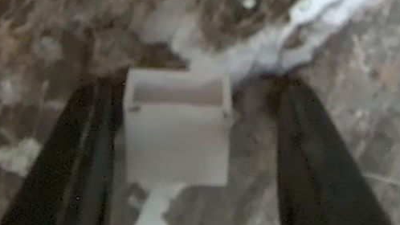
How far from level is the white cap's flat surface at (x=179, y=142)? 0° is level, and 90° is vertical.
3°.
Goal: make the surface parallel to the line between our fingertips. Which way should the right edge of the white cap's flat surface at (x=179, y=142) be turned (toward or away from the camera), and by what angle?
Turn it 2° away from the camera.
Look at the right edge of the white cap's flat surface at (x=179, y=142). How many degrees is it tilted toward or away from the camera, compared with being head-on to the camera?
5° toward.
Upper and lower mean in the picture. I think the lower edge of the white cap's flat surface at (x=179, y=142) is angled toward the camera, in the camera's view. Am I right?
No.
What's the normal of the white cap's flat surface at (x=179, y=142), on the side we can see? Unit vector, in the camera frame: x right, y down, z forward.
(-0.03, 0.73, -0.68)
